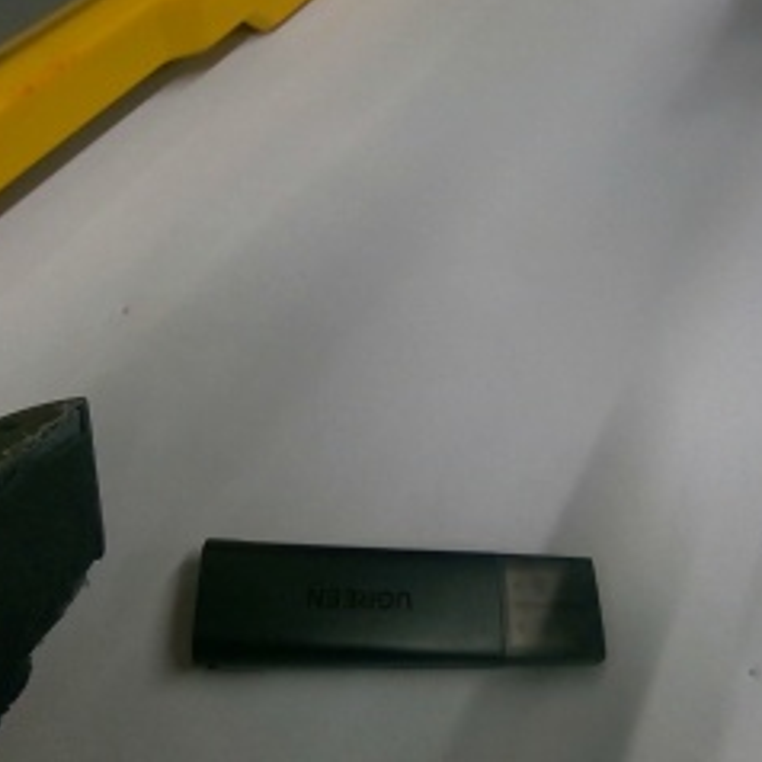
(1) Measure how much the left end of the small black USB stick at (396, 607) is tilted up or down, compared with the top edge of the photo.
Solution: up by 1°
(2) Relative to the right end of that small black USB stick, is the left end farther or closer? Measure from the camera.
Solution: closer
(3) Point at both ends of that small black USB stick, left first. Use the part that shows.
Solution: (194, 604) and (600, 610)
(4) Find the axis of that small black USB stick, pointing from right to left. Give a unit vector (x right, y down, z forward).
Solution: [-0.99, -0.05, -0.10]
